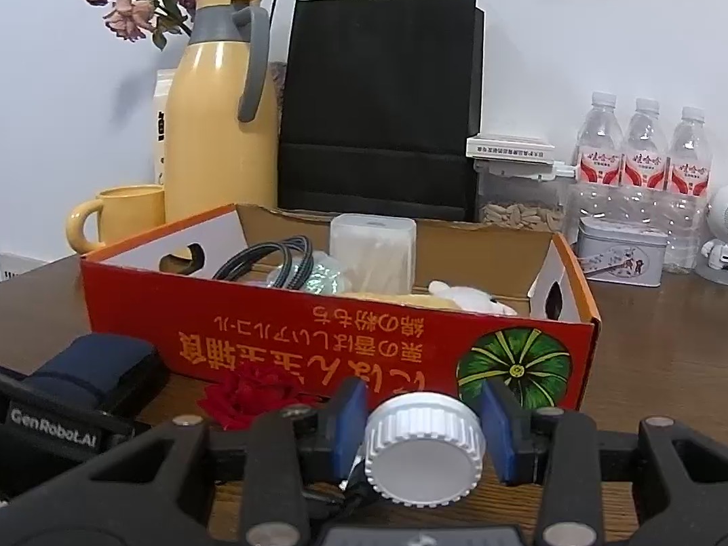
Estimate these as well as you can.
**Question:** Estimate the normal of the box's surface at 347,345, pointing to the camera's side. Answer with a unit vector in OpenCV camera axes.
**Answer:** x=-0.27, y=0.32, z=-0.91

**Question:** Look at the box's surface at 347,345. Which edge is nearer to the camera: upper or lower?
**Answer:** the upper edge

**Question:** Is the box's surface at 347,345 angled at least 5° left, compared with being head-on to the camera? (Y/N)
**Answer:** Y

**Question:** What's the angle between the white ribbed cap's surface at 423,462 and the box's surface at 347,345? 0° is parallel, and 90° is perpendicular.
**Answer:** 8°

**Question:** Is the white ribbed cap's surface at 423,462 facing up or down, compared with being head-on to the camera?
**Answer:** down

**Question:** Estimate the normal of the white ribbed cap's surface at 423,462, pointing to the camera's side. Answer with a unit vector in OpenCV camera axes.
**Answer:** x=-0.14, y=0.29, z=-0.95

